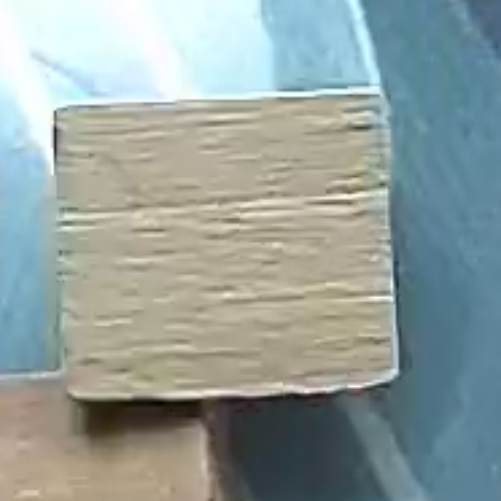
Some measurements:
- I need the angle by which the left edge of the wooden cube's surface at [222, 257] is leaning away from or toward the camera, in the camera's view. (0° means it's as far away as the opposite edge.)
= 3 degrees away
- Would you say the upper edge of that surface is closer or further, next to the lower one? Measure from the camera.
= further
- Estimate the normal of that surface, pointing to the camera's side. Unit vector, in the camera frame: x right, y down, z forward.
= x=-0.03, y=-0.24, z=-0.97
